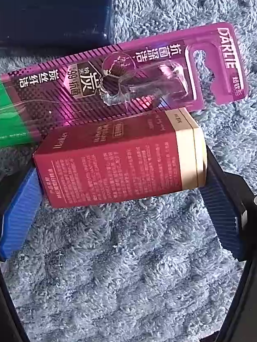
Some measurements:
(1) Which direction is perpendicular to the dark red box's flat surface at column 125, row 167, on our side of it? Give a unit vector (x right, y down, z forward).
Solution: (-0.02, 0.44, -0.90)
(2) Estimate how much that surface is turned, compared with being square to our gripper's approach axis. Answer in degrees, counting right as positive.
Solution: -3
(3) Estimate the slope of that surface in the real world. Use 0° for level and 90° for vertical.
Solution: 22 degrees
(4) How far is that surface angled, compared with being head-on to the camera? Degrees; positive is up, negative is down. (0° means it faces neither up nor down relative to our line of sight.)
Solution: -25
